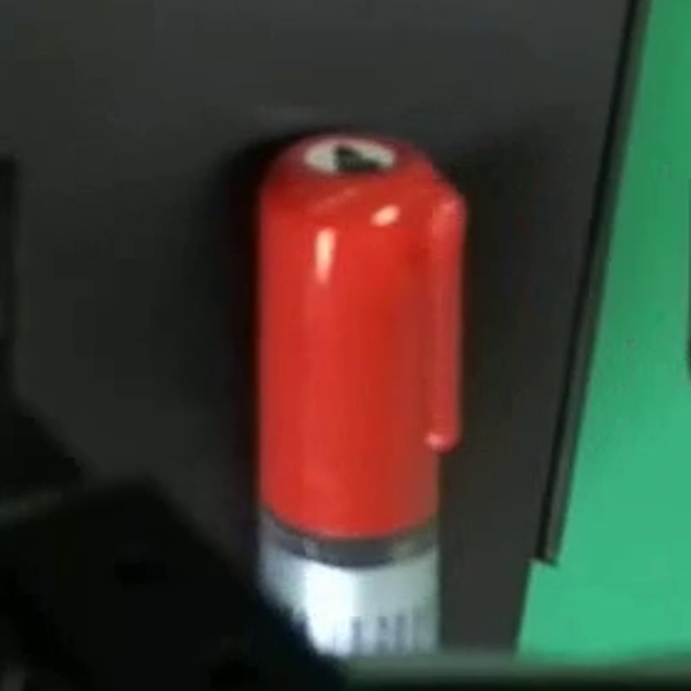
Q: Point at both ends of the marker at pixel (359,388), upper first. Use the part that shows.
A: (378,135) and (339,653)
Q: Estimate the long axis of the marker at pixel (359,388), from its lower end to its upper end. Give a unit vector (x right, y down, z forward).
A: x=0.08, y=-0.93, z=-0.37
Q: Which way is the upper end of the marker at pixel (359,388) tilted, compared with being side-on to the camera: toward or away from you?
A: toward me
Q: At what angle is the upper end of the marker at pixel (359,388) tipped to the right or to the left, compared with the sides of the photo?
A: 4 degrees to the right
